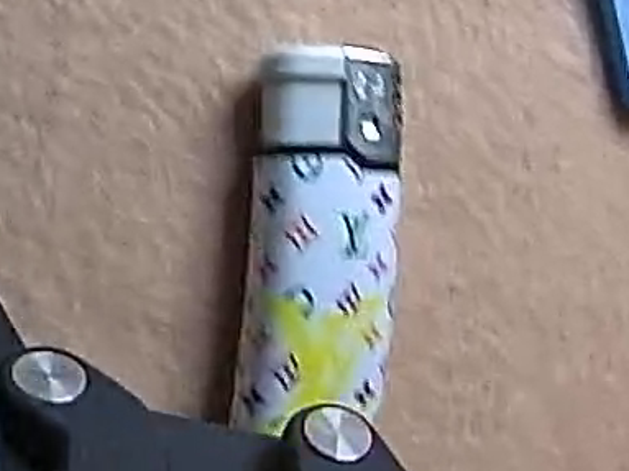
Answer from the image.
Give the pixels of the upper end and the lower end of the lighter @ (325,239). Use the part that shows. (330,43) and (302,434)
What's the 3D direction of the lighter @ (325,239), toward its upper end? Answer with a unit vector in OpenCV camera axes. (0.02, -1.00, 0.04)
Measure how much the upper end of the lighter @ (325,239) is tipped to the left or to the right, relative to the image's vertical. to the right by 4 degrees
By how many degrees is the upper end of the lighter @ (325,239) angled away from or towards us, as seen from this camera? away from us by 2 degrees
